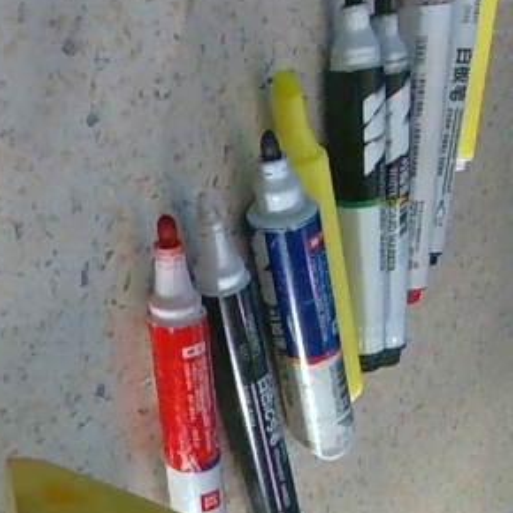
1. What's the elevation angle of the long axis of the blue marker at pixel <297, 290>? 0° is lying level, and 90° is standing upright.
2 deg
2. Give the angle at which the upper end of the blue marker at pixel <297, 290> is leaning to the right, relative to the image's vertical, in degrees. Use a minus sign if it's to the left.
-10
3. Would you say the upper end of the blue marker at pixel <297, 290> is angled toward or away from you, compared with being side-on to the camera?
Toward me
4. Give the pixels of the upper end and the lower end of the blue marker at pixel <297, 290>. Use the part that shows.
<268, 131> and <327, 459>
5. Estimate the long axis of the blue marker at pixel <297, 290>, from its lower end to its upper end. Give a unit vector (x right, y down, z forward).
[-0.16, -0.84, -0.52]
